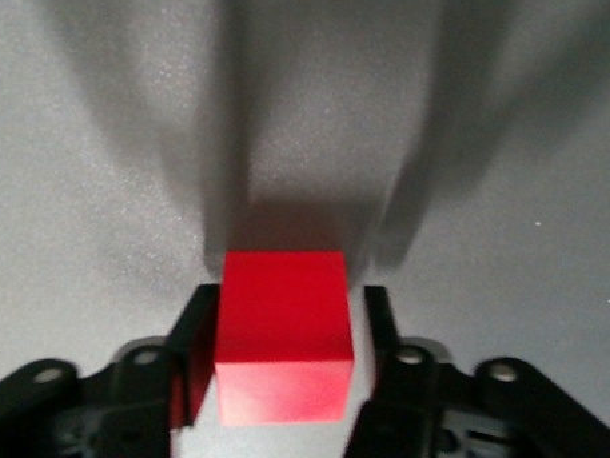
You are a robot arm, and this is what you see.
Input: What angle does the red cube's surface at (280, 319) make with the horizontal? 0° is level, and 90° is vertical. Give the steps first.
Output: Normal (right, down, forward): x=0.05, y=-0.68, z=-0.73
Up: x=0.04, y=0.74, z=-0.67
Result: 90 degrees
